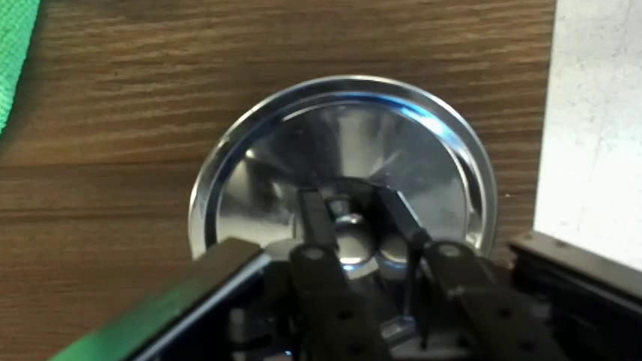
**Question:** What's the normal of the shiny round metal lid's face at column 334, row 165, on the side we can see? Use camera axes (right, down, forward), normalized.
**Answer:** [0.01, 0.26, -0.97]

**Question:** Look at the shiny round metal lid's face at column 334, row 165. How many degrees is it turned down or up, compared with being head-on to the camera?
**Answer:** Down by 14 deg

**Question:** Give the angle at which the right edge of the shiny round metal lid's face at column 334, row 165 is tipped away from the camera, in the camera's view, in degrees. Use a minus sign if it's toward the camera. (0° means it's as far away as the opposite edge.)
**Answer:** 2

